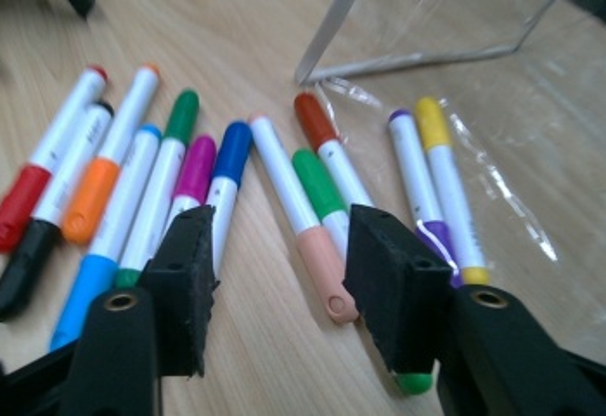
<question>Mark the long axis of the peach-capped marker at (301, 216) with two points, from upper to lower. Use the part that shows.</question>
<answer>(256, 114) and (348, 322)</answer>
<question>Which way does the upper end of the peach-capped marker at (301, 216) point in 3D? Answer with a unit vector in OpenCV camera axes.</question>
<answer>[-0.36, -0.80, 0.47]</answer>
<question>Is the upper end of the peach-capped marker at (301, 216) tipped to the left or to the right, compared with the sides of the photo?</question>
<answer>To the left.</answer>
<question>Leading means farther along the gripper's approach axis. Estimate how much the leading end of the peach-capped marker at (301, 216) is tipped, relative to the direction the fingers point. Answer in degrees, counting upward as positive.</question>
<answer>39</answer>
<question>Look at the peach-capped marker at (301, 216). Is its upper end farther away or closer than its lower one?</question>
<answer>Farther away.</answer>
